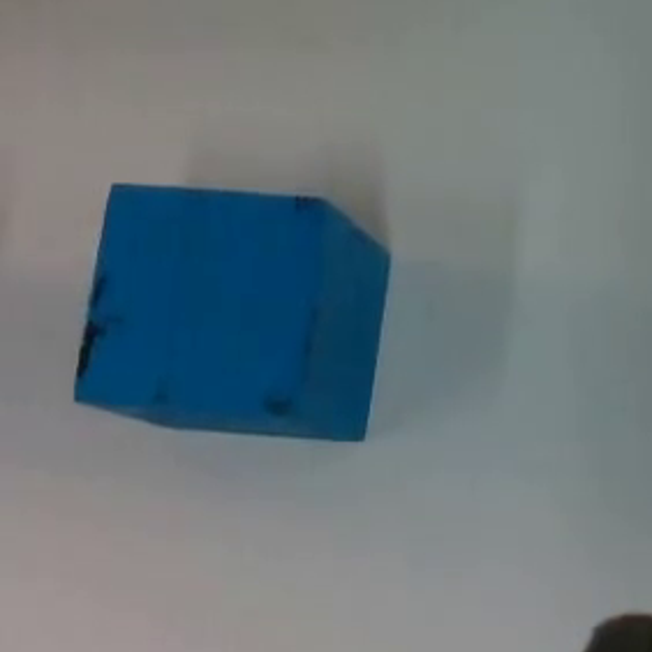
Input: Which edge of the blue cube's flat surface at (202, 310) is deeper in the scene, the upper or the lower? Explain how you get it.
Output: Normal (right, down, forward): x=-0.32, y=-0.22, z=-0.92
Result: upper
